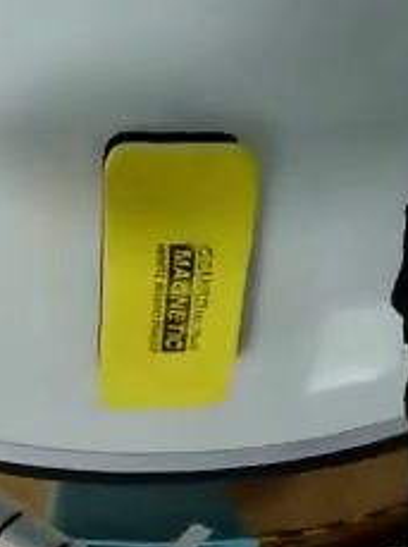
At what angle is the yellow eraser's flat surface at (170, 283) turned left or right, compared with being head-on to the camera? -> 8° right
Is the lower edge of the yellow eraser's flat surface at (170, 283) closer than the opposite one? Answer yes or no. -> no
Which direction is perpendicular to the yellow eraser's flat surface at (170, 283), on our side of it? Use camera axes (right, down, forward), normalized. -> x=0.18, y=0.47, z=-0.86
